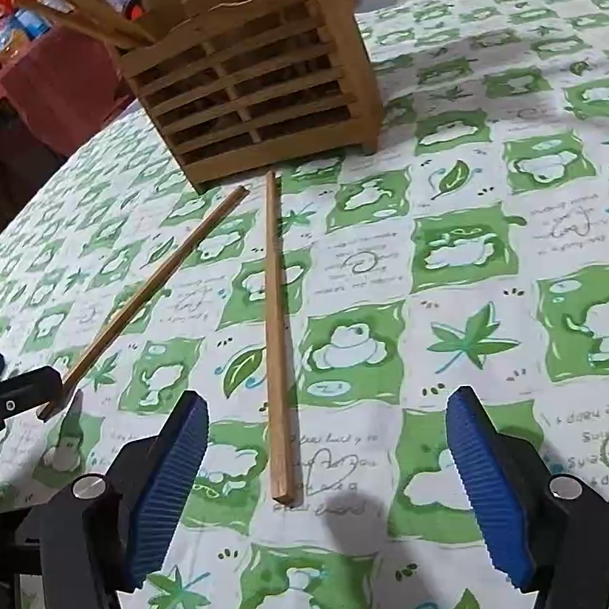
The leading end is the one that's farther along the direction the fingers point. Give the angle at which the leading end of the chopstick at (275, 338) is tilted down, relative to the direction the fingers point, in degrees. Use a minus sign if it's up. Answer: -28
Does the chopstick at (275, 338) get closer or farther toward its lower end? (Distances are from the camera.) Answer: Closer.
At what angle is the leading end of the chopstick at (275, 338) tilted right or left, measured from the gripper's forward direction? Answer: 7° left.
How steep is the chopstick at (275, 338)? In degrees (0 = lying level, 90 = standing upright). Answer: 0°.
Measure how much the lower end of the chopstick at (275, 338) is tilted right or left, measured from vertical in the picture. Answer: 2° right.
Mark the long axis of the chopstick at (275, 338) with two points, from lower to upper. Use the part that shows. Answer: (283, 505) and (272, 170)
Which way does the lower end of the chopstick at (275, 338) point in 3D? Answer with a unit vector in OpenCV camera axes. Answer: [0.07, 0.71, -0.70]
